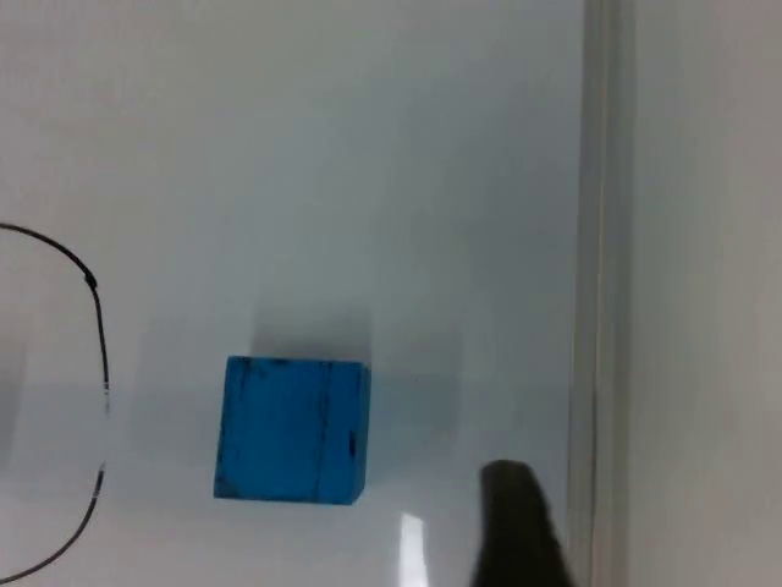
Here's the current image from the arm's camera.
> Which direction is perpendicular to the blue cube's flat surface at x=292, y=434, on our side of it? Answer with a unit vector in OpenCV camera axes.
[-0.04, -0.18, -0.98]
